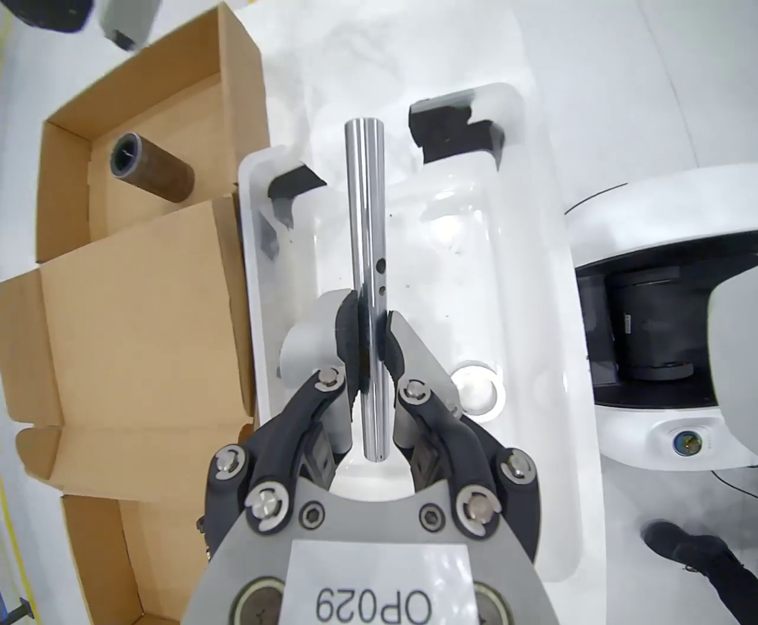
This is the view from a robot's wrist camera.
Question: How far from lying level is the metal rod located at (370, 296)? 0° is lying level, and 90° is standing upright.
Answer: 18 degrees.

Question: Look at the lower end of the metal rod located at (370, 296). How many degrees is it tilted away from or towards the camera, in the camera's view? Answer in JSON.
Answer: {"direction": "away", "degrees": 16}

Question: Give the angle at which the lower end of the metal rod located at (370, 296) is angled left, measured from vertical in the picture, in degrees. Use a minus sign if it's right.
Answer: -2

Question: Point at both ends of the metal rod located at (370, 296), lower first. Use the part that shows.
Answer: (376, 461) and (364, 118)

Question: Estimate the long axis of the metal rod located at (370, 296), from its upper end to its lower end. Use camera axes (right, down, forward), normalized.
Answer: [0.02, 0.97, 0.26]

